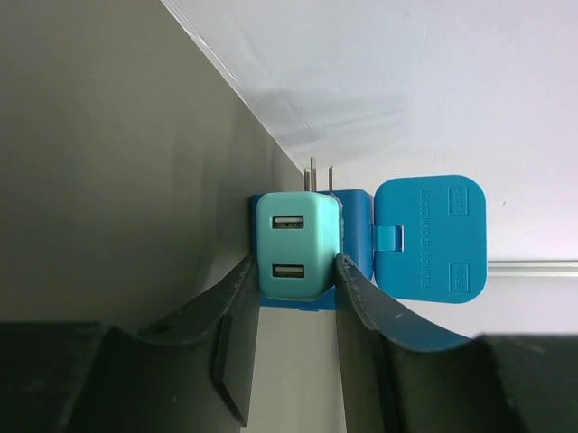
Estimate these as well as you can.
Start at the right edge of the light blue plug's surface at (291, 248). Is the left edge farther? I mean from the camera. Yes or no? Yes.
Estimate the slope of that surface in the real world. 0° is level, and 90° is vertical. 84°.
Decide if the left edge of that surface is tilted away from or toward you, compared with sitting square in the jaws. Away from me.
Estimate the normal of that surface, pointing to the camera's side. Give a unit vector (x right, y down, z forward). (-0.22, 0.00, -0.98)
